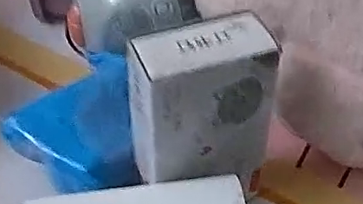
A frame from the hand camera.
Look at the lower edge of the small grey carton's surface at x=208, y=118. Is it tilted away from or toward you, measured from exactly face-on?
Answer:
away from me
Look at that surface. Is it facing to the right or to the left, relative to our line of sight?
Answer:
to the right
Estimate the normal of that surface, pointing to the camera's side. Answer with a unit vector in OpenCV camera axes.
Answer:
[0.33, 0.62, -0.71]
